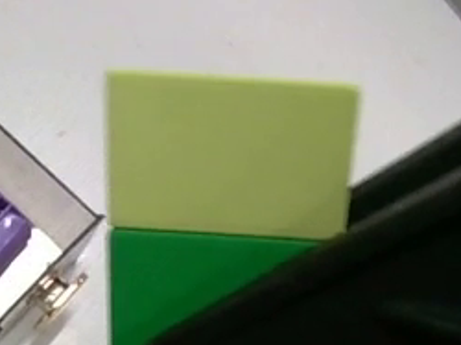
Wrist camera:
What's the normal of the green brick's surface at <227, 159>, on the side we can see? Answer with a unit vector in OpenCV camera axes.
x=-0.03, y=0.10, z=-0.99
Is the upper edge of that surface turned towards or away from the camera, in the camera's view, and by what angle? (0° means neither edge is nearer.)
5° towards the camera
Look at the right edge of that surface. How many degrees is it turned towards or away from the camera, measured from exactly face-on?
2° towards the camera
